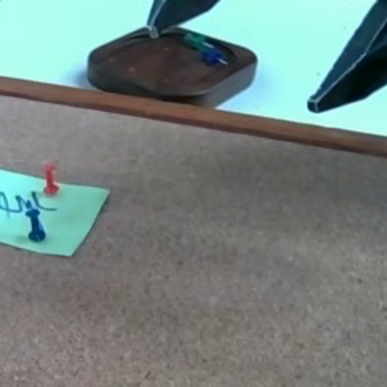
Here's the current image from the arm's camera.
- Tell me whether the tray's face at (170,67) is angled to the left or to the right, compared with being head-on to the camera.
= Right.
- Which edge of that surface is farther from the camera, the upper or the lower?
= Upper.
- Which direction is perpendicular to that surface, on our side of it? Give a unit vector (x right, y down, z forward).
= [0.15, -0.84, -0.51]
